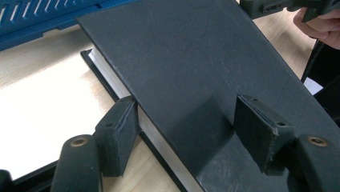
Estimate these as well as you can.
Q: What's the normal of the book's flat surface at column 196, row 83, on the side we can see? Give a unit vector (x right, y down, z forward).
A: (0.35, -0.34, -0.87)
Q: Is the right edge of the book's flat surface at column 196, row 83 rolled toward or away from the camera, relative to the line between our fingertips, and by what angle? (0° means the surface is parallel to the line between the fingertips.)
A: Away from the camera by 20 deg.
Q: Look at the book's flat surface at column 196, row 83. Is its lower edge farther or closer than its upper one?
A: Closer.
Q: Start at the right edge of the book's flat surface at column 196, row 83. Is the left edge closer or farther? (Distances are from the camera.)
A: Closer.
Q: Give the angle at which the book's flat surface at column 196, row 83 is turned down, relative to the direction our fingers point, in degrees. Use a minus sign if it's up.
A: -39
